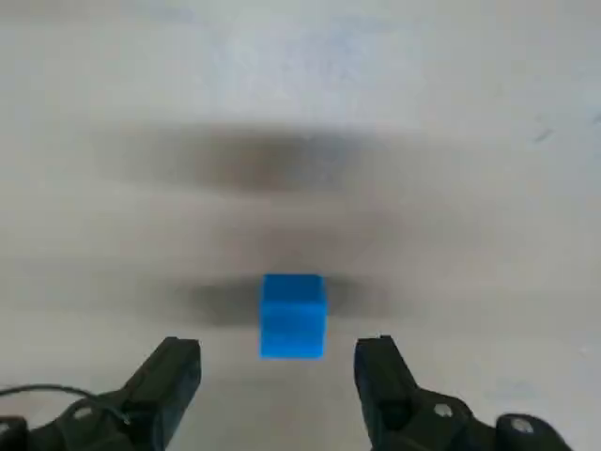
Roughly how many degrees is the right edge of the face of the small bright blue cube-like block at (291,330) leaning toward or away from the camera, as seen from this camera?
Away from the camera by 2 degrees
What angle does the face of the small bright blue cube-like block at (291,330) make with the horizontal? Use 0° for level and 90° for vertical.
7 degrees
